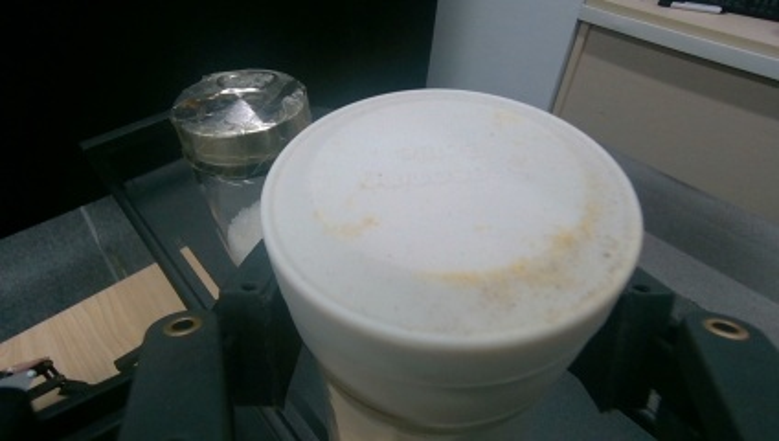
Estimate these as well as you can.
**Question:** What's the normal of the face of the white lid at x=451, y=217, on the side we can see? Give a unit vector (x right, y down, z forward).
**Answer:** x=0.00, y=-0.65, z=-0.76

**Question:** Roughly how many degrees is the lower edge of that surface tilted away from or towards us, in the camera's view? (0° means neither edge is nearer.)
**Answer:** Towards us by 41 degrees

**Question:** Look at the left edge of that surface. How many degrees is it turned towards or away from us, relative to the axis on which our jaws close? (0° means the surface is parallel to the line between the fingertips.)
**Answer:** 0 degrees

